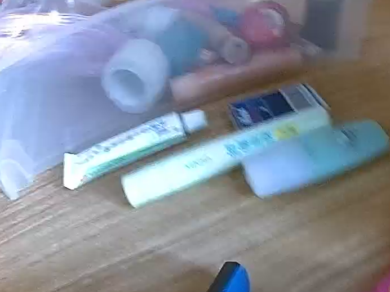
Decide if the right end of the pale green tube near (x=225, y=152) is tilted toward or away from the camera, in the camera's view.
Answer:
Away
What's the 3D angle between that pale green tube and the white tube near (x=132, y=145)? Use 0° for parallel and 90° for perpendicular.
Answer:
3°
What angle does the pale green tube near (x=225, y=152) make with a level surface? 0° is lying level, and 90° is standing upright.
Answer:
0°
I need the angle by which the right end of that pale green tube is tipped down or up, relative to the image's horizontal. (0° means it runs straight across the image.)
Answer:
Up by 23°
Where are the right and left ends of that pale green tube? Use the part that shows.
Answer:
(x=329, y=111) and (x=125, y=197)
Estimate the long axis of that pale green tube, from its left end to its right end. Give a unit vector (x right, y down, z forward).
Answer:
[0.93, -0.37, 0.07]
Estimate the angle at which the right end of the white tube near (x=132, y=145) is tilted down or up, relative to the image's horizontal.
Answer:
Up by 24°
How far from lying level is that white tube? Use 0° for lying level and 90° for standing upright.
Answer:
1°
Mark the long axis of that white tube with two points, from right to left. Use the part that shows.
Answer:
(x=206, y=115) and (x=61, y=179)
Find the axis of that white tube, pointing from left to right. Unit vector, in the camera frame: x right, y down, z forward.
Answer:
[0.93, -0.36, 0.03]
